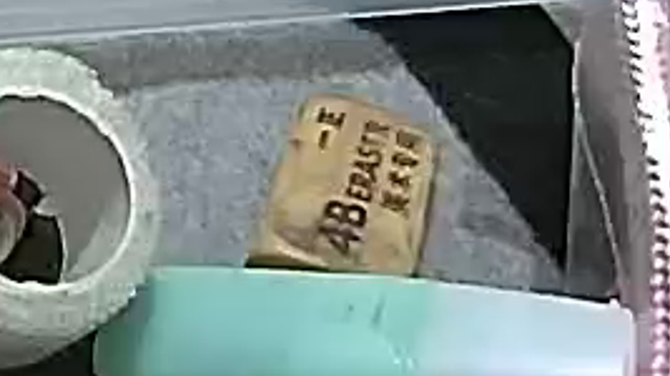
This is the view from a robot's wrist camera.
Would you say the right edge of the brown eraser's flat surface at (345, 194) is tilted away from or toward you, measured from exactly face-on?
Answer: Away from me.
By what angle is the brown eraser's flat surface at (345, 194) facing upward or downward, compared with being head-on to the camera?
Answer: Upward by 47 degrees.
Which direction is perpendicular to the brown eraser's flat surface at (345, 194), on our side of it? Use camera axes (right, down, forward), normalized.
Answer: x=0.22, y=-0.72, z=-0.66
